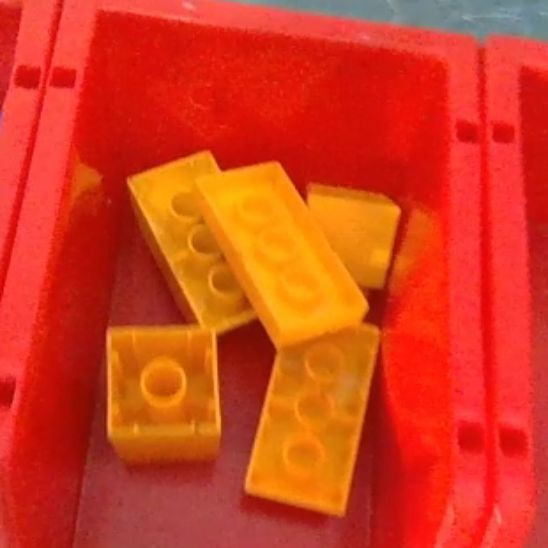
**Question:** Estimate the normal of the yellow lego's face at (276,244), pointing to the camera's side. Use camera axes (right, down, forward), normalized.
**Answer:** (0.20, -0.54, -0.82)

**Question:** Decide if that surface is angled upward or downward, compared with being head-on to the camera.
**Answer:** up

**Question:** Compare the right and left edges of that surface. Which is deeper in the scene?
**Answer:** right

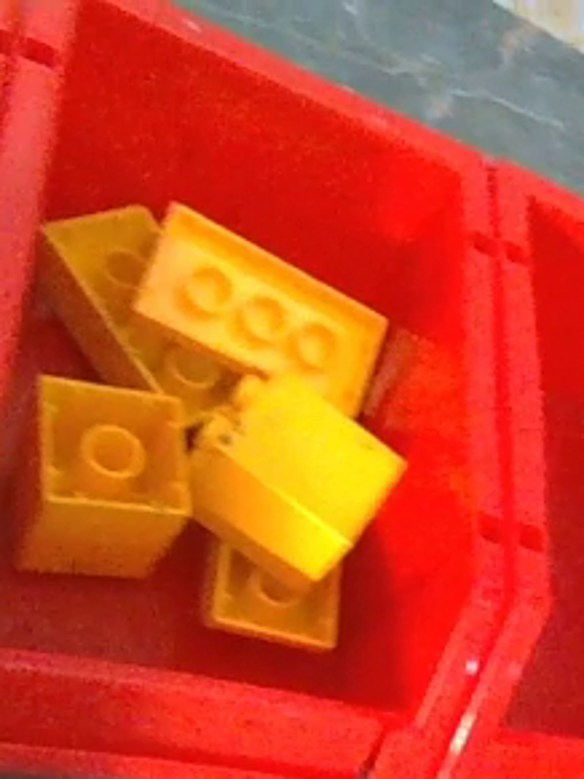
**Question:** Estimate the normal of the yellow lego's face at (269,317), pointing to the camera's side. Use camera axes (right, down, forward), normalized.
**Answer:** (0.44, -0.35, -0.83)

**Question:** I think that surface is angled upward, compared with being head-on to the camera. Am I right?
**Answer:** yes

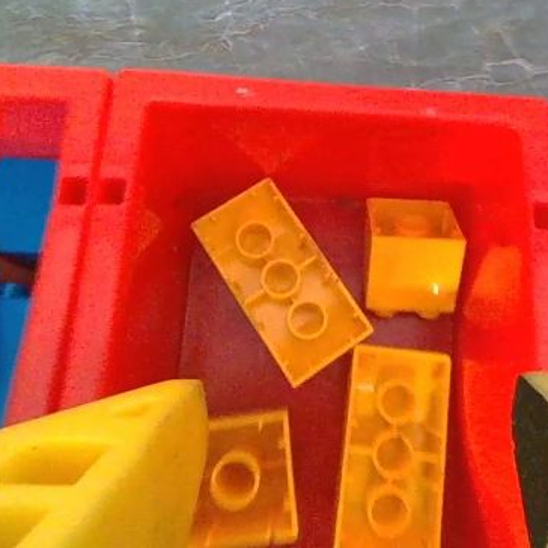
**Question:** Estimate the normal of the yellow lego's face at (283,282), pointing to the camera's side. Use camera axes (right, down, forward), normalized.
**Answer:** (-0.09, -0.11, -0.99)

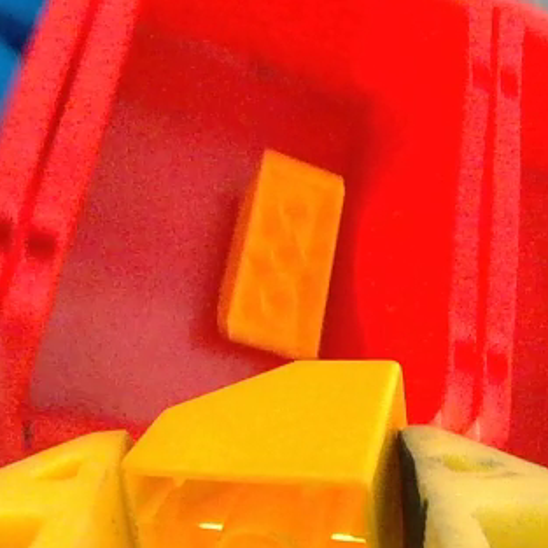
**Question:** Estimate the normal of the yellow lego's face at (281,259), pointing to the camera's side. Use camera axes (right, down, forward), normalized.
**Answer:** (0.35, -0.21, -0.91)

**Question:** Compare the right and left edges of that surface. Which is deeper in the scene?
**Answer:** right

